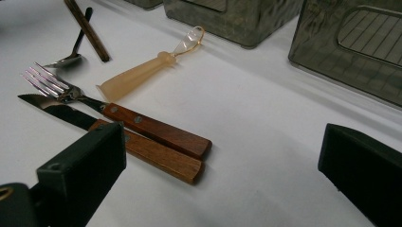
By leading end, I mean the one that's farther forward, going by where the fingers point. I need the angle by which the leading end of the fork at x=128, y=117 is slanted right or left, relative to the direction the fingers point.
61° left
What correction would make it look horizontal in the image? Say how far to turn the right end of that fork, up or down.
turn it 23° up
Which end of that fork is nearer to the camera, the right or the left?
right
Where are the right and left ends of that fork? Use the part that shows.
x=209, y=152 and x=22, y=73
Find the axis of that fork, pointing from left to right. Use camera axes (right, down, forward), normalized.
x=0.86, y=0.30, z=-0.41
